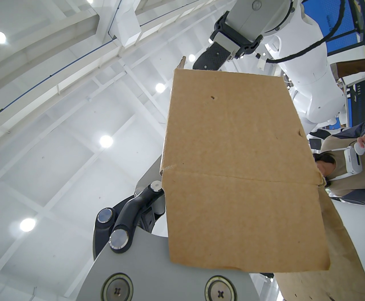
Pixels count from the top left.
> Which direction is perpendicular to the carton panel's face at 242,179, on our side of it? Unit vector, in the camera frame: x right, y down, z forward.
x=0.03, y=-0.38, z=-0.92
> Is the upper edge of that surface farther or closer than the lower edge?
Farther.
